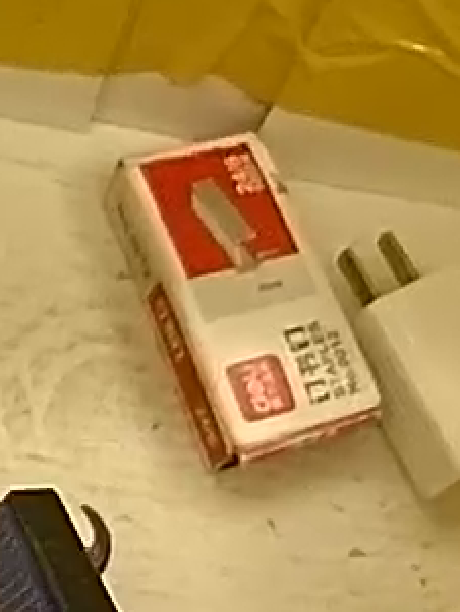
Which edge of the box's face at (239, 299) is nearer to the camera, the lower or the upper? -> The lower edge.
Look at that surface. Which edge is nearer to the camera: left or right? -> The left edge.
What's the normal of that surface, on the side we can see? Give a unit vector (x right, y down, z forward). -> (0.34, -0.46, -0.82)
